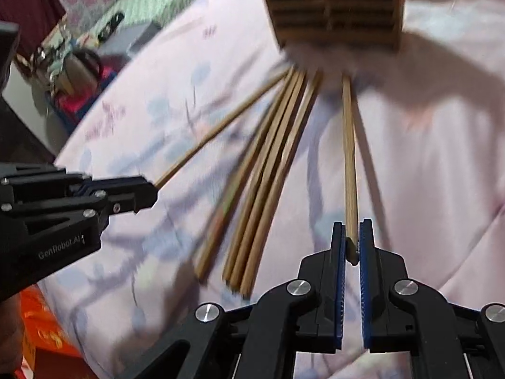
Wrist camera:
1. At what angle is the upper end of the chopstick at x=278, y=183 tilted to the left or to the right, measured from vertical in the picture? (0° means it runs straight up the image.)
19 degrees to the right.
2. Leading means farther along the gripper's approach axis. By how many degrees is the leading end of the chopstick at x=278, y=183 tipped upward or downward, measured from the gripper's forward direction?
41 degrees upward.
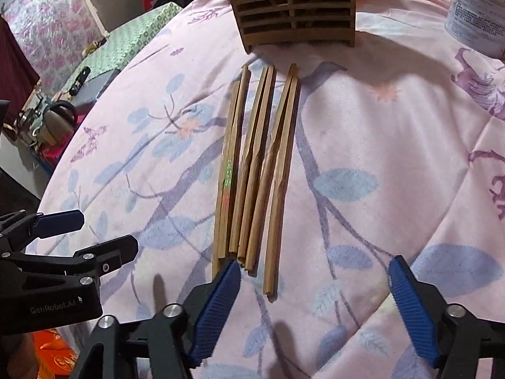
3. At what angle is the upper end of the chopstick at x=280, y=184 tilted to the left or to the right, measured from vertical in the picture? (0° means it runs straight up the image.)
7 degrees to the right.
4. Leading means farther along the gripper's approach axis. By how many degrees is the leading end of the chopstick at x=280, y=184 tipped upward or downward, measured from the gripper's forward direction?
48 degrees upward.
